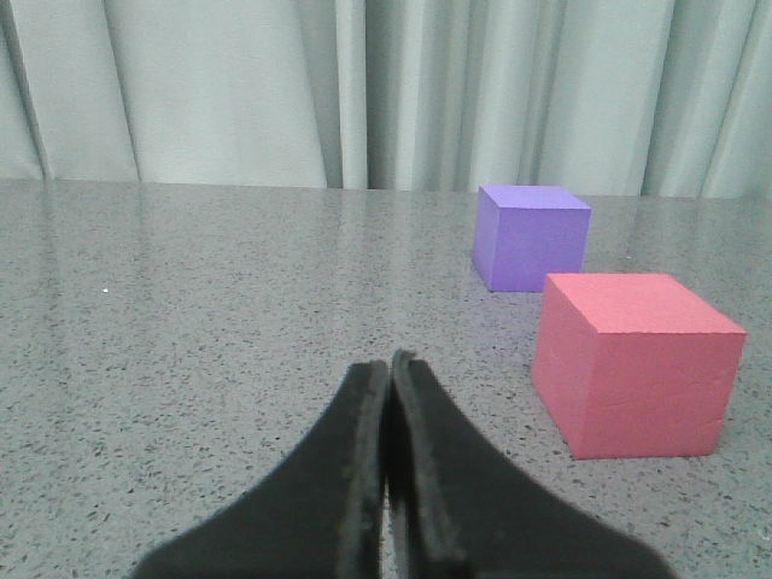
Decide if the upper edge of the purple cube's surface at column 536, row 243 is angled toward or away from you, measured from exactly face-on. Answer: Toward me.
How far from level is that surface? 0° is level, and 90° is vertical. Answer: 89°.
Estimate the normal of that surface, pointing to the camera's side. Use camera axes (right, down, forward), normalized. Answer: x=0.04, y=0.43, z=-0.90
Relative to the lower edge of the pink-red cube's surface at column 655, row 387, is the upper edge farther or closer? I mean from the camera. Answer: Closer.
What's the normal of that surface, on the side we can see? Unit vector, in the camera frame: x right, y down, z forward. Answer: x=0.06, y=0.41, z=-0.91
